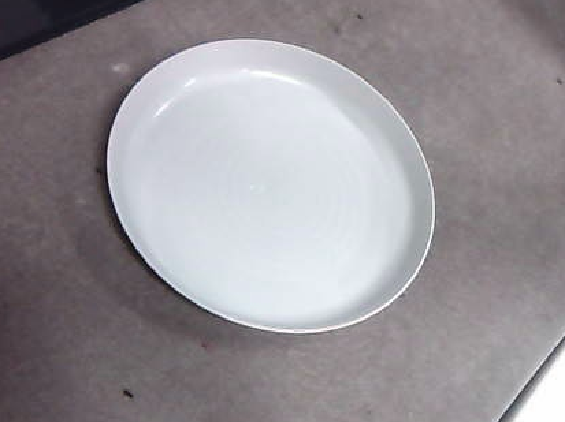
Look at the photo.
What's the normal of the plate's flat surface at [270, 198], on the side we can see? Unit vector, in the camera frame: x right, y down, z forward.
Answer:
x=0.24, y=-0.45, z=-0.86
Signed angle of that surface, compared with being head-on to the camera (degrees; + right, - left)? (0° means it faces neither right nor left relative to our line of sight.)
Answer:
15
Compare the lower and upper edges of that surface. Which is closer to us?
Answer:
lower
